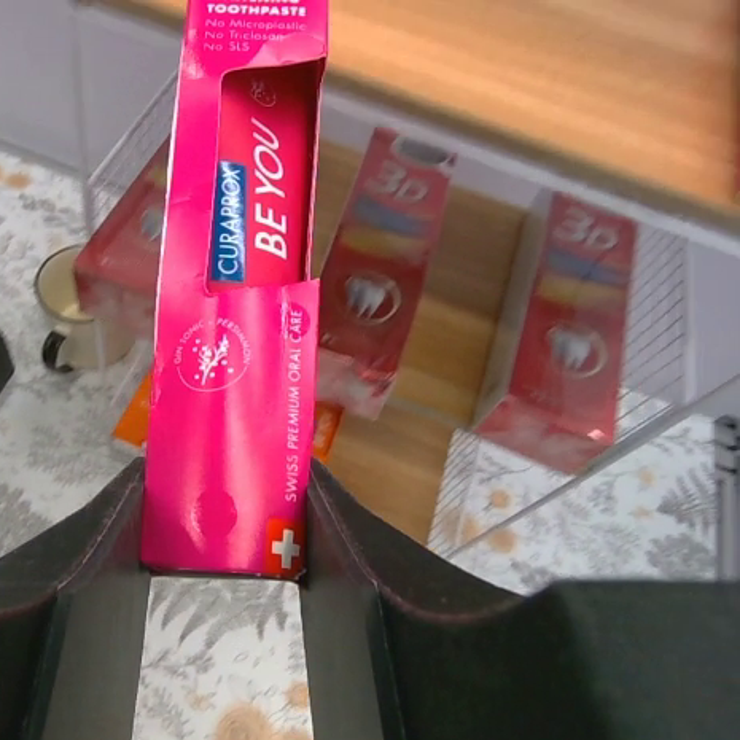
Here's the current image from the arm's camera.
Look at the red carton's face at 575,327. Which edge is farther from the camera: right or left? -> Right
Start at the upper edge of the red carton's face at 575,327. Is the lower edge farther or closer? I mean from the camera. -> Closer
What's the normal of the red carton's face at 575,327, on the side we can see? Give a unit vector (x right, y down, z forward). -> (0.28, -0.53, -0.80)
